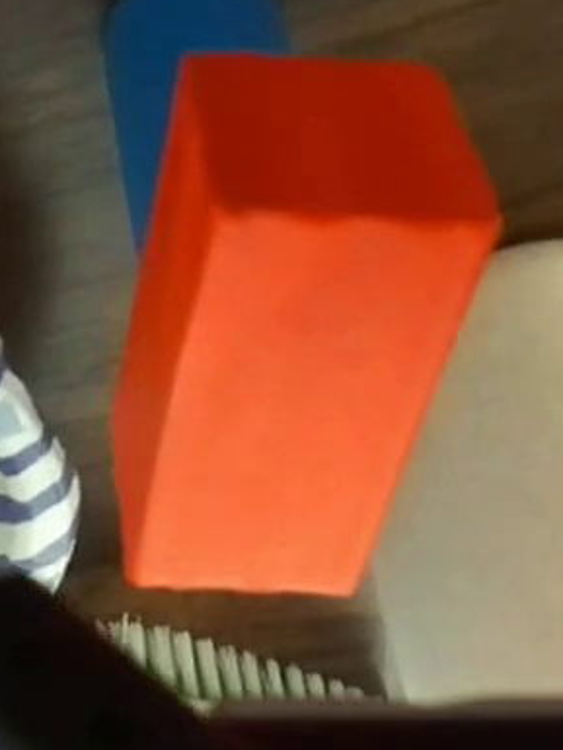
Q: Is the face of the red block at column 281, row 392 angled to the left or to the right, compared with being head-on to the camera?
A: To the right.
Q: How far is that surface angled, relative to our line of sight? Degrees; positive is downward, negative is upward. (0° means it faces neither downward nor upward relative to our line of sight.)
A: 46
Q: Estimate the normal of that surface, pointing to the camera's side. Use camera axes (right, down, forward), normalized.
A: x=0.17, y=0.70, z=-0.70
